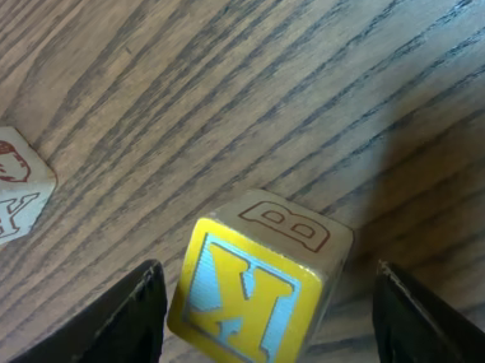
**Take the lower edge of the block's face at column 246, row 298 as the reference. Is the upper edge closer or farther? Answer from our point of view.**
closer

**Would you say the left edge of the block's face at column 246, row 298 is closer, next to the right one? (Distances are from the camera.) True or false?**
false

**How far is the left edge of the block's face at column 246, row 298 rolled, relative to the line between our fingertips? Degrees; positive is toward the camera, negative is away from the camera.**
-18

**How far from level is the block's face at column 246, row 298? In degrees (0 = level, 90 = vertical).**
5°

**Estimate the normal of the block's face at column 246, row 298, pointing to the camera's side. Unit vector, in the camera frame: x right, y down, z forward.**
(-0.37, 0.14, -0.92)

